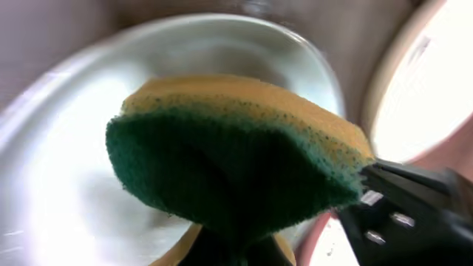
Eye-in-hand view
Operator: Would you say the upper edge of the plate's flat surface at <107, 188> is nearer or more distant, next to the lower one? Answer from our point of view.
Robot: nearer
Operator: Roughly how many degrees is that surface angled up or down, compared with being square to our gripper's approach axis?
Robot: 0 degrees
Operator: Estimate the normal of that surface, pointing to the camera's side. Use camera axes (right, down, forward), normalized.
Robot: [0.46, 0.39, -0.80]
